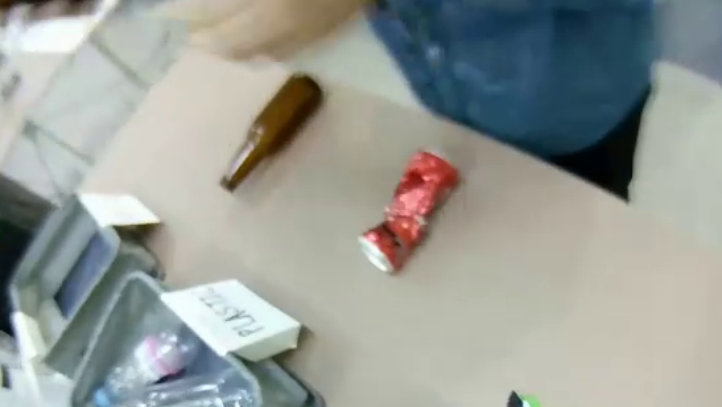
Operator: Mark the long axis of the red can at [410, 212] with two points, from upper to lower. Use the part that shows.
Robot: [441, 156] and [378, 268]
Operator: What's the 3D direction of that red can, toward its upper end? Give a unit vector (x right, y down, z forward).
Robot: (0.49, -0.84, 0.23)
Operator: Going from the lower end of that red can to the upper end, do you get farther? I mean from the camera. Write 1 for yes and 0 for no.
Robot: 1
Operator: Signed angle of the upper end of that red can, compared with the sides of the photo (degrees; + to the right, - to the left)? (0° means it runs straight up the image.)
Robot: 29
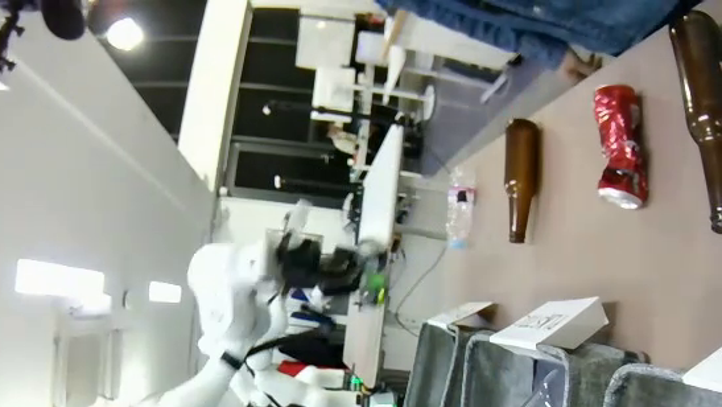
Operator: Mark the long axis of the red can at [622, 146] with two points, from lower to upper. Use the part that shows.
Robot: [627, 208] and [614, 85]
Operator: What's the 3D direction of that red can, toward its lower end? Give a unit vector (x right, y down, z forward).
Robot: (-0.08, 0.95, -0.30)
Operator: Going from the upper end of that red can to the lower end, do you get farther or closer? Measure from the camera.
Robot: Closer.
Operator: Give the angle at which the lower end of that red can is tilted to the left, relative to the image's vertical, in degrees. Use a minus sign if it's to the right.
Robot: -6
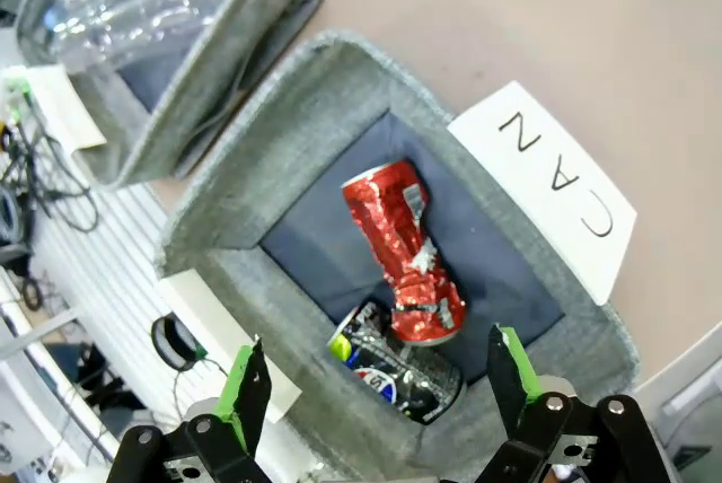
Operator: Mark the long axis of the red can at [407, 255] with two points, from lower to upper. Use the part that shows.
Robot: [438, 343] and [375, 168]
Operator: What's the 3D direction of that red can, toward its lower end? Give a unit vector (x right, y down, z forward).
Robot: (0.36, 0.92, 0.15)
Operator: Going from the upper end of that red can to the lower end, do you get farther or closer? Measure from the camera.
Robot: Farther.
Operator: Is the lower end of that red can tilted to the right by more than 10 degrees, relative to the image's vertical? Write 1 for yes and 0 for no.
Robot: 1
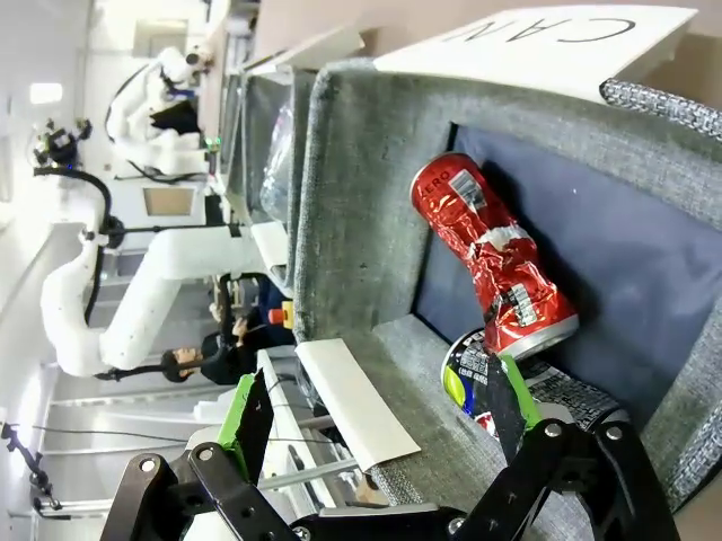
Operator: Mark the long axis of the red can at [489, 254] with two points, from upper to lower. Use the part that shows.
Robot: [429, 162] and [545, 349]
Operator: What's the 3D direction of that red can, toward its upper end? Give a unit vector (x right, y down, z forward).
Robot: (-0.34, -0.79, 0.51)
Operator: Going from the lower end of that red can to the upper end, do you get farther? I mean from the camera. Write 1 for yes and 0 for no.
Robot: 1
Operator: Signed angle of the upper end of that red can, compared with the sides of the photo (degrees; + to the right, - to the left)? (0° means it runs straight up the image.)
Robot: -32
